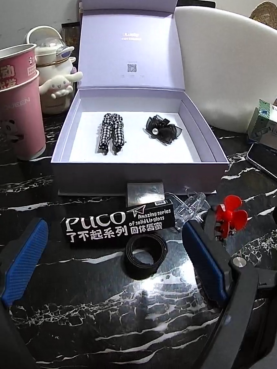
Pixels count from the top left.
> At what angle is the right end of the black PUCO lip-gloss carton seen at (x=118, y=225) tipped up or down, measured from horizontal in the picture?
Up by 13°
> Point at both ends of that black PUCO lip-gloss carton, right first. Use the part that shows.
(x=173, y=211) and (x=63, y=236)
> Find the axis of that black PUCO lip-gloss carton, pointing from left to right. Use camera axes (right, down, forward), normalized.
[0.97, -0.25, 0.00]
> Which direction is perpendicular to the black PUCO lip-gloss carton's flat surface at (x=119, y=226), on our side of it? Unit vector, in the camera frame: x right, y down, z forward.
[0.04, 0.15, -0.99]
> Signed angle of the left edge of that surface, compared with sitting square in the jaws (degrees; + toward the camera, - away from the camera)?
-6
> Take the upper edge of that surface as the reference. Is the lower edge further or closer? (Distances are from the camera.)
Further
